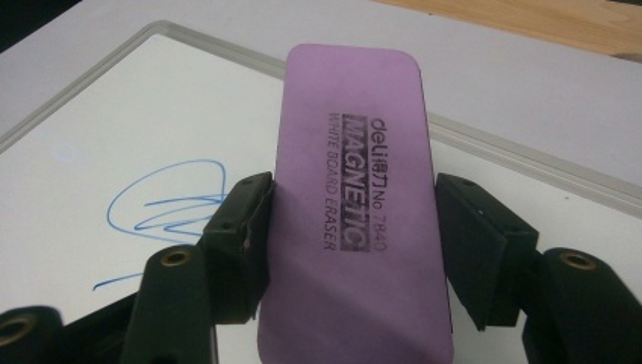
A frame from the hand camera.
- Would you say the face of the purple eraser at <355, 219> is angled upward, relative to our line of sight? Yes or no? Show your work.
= Normal (right, down, forward): x=0.00, y=-0.39, z=-0.92
Result: Yes
